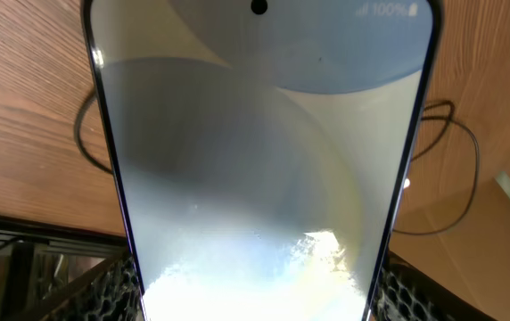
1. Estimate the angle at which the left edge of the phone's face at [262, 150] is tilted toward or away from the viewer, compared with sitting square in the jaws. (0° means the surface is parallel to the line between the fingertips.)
1° away
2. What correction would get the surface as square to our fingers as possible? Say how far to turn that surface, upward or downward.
turn it 2° down
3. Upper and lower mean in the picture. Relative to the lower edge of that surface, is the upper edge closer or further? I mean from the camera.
closer
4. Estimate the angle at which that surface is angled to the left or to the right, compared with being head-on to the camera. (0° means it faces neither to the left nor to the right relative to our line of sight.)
2° left
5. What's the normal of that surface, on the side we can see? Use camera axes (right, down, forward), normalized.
[-0.05, 0.41, -0.91]
